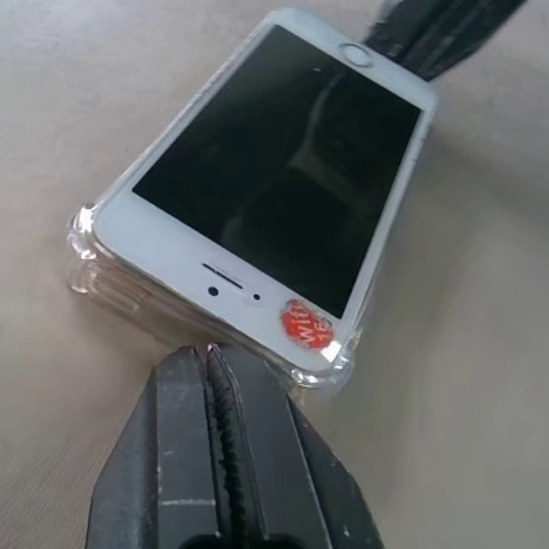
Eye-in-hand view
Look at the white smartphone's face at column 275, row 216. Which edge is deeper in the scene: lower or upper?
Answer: The upper edge
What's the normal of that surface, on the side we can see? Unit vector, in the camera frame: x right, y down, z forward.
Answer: x=0.44, y=-0.51, z=-0.73
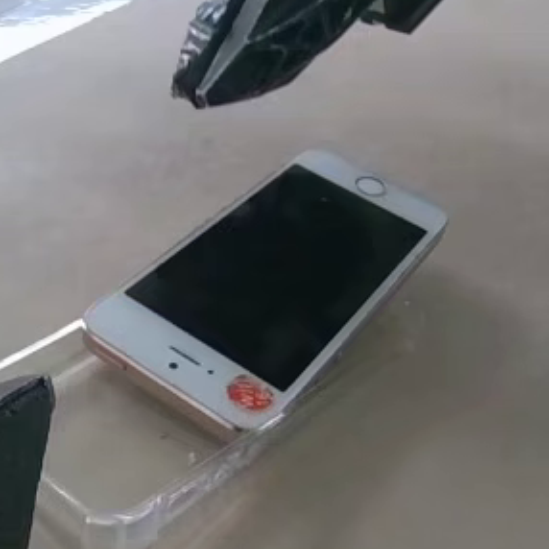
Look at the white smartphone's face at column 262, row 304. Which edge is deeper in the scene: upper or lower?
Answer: The upper edge
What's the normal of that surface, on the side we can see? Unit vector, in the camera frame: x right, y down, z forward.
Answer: x=0.14, y=-0.71, z=-0.69
